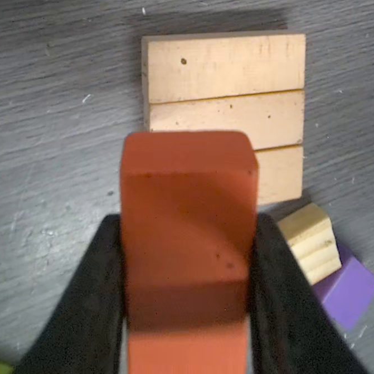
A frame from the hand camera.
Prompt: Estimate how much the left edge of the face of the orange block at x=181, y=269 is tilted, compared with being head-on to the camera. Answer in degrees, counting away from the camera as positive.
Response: 0

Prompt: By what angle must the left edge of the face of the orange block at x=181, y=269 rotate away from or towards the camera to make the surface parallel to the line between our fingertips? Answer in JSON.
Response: {"turn": "towards", "degrees": 1}

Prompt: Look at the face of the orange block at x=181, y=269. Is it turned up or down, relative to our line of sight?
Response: Down

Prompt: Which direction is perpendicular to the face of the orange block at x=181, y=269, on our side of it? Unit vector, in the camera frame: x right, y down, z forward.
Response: (0.01, 0.55, -0.83)

